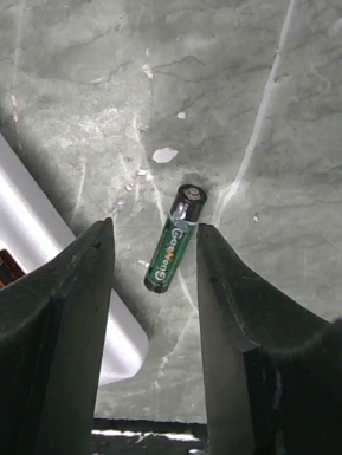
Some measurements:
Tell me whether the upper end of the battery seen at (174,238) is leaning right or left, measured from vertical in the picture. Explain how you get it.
Ends: upper (195,186); lower (153,291)
Result: right
